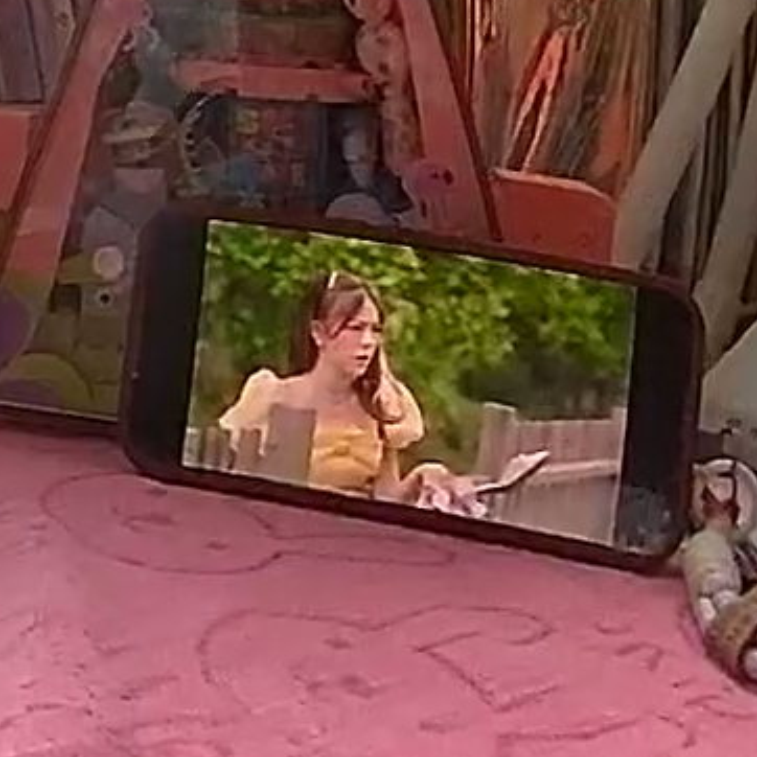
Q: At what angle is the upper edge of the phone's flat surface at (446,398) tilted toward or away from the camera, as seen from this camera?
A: away from the camera by 8°
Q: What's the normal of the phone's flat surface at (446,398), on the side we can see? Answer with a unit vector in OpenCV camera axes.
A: x=-0.03, y=-0.15, z=-0.99
